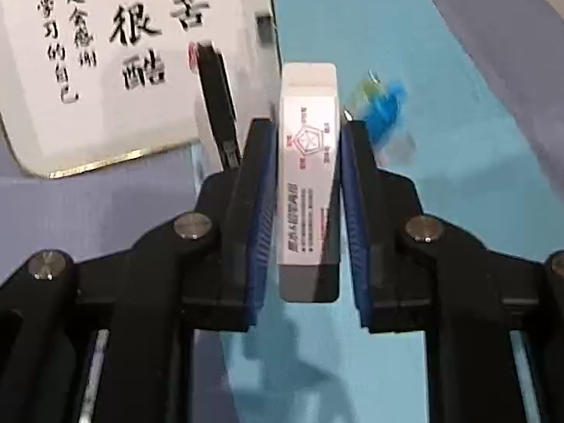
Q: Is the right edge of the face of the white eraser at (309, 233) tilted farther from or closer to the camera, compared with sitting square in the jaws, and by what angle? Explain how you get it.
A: Normal (right, down, forward): x=-0.16, y=0.16, z=-0.97
Line between the fingertips: x=1.00, y=0.01, z=-0.05
Result: closer by 6°
